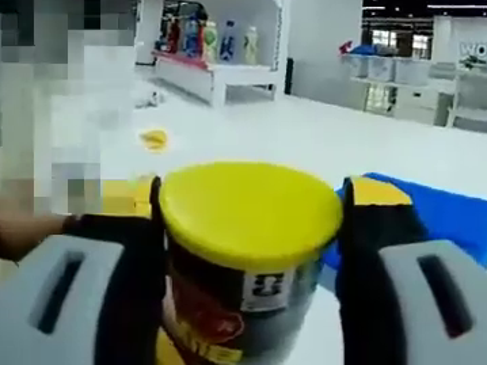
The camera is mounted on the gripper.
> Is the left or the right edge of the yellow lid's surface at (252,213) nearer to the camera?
The left edge
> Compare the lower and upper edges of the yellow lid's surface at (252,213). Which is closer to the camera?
The lower edge
